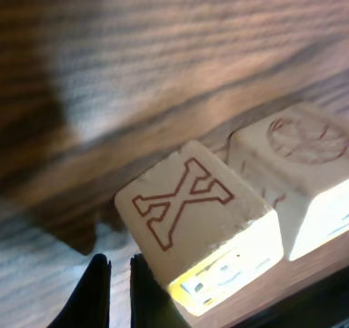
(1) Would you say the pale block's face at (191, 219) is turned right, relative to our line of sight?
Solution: No
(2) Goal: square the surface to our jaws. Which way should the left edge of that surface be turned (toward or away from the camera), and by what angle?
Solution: Turn it 23 degrees toward the camera
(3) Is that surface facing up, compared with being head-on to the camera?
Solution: Yes
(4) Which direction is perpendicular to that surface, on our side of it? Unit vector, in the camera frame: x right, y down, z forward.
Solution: (-0.23, -0.52, -0.82)
